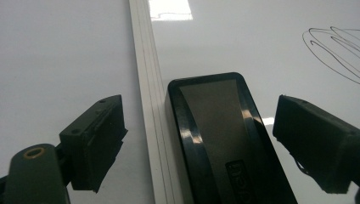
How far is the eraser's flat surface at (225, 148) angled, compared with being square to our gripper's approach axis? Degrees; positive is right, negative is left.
7
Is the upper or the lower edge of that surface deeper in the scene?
The upper edge
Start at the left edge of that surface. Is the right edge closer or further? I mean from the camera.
Further
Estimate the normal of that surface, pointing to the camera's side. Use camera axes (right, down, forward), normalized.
(0.09, -0.44, -0.89)
